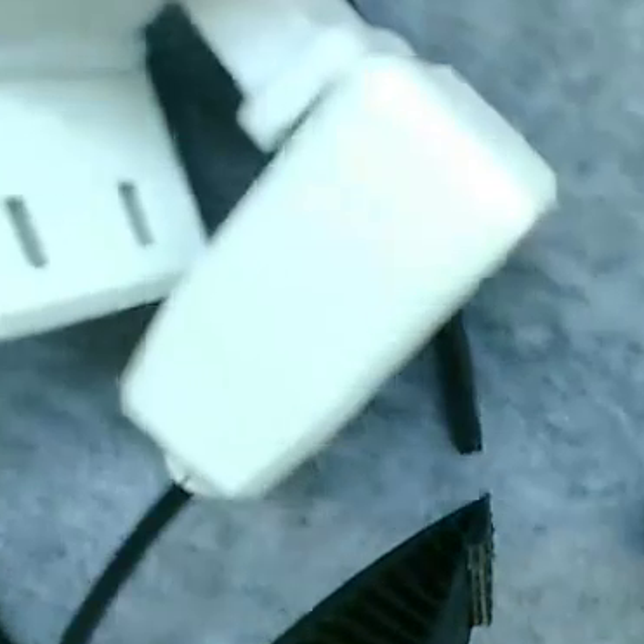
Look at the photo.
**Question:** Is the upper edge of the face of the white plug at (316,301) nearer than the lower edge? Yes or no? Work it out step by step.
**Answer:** Normal (right, down, forward): [-0.34, 0.27, -0.90]
Result: Yes

